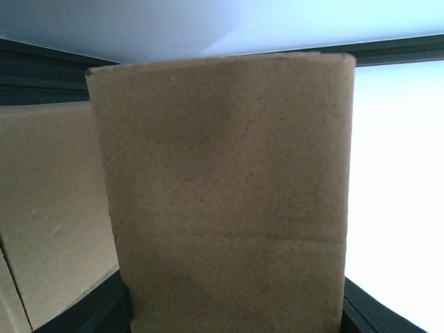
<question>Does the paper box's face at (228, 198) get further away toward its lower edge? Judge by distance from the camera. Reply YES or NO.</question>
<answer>YES</answer>
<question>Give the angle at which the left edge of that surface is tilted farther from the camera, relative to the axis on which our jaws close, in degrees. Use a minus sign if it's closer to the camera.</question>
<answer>8</answer>
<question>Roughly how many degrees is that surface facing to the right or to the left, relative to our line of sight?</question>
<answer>To the left by 8°</answer>
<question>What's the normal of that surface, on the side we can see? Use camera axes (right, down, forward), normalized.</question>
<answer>(-0.15, 0.23, -0.96)</answer>
